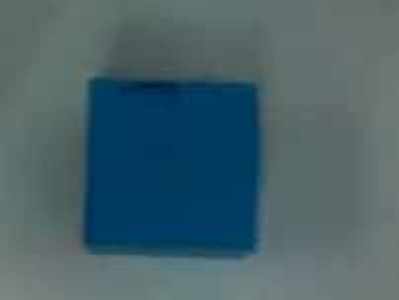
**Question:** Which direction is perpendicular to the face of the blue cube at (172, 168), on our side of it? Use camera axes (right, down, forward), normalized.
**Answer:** [0.04, -0.17, -0.98]

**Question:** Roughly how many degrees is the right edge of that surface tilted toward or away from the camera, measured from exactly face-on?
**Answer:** 1 deg away from the camera.

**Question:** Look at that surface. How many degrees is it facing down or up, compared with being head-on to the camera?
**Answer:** 9 deg up.

